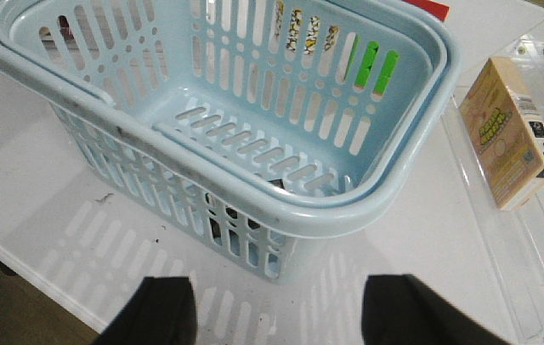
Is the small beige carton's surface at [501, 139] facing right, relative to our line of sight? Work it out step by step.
Normal (right, down, forward): (-1.00, -0.03, -0.09)
Result: No
